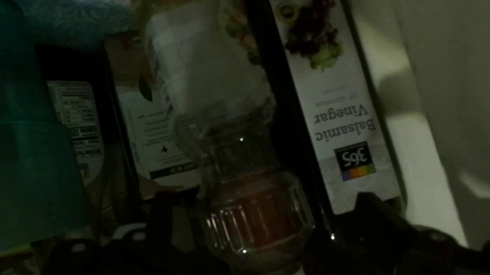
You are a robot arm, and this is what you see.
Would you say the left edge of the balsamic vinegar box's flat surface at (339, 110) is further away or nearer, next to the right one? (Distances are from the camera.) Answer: Nearer
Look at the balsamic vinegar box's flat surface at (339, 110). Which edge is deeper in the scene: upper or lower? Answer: Upper
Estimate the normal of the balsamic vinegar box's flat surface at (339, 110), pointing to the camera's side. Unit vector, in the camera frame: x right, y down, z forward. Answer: (0.22, -0.19, -0.96)
